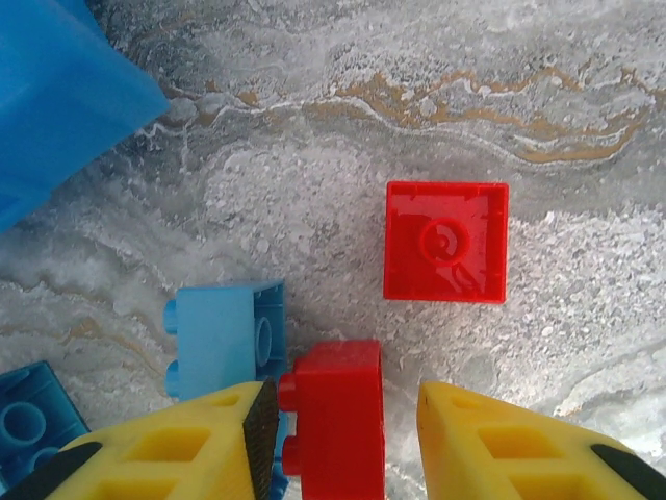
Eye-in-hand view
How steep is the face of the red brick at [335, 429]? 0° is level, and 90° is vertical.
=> 0 degrees.
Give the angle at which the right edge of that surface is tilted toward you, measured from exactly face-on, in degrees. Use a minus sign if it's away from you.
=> 7
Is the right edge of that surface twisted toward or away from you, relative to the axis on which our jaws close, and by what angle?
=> 6 degrees toward me.
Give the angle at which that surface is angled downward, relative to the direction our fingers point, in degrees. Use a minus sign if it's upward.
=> -26
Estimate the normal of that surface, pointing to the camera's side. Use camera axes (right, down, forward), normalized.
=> [-0.12, -0.01, -0.99]
